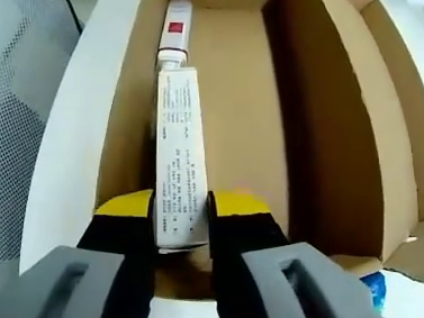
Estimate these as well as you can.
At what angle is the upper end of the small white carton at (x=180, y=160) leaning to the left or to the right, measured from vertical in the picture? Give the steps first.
Ends: upper (x=177, y=68); lower (x=183, y=252)
Result: left by 2 deg
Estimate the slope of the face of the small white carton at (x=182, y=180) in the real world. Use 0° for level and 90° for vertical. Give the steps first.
Normal (right, down, forward): (0.08, -0.39, -0.92)
Up: (0.05, -0.26, -0.96)
Result: 8 deg
